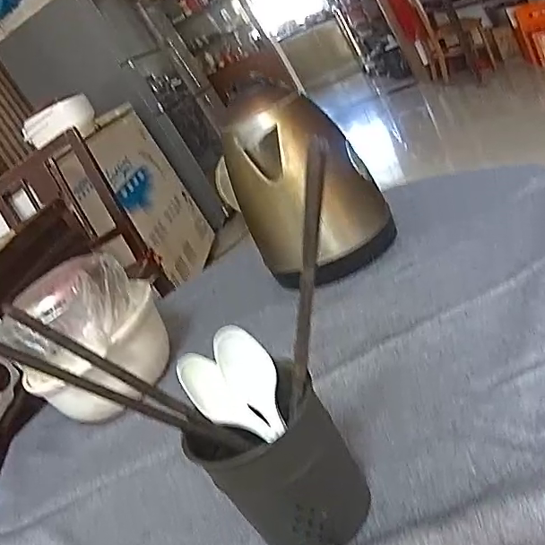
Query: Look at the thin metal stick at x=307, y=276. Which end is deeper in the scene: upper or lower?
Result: Lower.
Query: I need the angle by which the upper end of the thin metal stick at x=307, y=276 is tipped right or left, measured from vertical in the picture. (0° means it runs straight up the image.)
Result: Right by 4°.
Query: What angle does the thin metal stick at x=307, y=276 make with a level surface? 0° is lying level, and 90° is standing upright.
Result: 56°.
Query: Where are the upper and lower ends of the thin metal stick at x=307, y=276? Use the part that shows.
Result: x=317, y=136 and x=295, y=418
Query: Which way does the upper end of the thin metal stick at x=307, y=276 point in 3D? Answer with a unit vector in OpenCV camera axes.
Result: (0.06, -0.98, -0.17)
